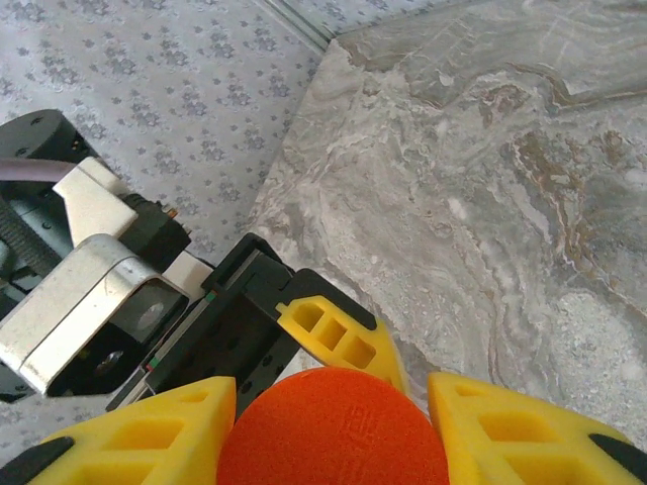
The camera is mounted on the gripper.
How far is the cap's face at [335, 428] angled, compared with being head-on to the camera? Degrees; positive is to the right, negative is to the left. 0
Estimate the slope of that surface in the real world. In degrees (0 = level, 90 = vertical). 46°.
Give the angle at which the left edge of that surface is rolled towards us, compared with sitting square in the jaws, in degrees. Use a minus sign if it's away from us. 0
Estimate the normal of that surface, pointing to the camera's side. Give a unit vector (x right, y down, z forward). [-0.02, -0.49, -0.87]
